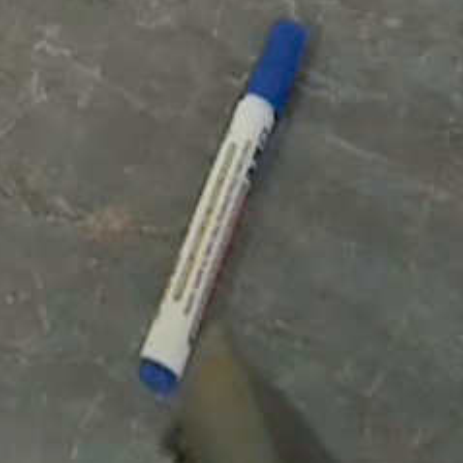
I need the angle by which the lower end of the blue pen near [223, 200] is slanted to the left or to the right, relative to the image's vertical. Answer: 21 degrees left.
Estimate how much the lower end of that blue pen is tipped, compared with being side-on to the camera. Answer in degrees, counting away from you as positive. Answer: -23
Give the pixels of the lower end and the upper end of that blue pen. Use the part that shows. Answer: [150, 388] and [293, 21]
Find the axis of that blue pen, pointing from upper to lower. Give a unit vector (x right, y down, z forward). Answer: (-0.39, 0.85, -0.36)
